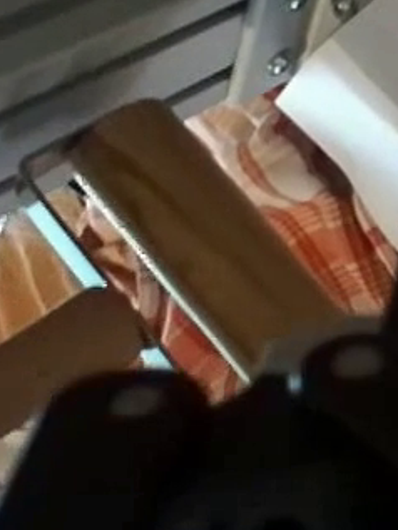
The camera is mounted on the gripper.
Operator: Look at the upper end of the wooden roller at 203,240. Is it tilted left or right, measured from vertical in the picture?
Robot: Left
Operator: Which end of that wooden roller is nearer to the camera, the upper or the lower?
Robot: Lower
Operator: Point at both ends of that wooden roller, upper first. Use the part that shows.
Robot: 102,117 and 302,359
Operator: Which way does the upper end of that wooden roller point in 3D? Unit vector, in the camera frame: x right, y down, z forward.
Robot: [-0.60, -0.75, 0.30]
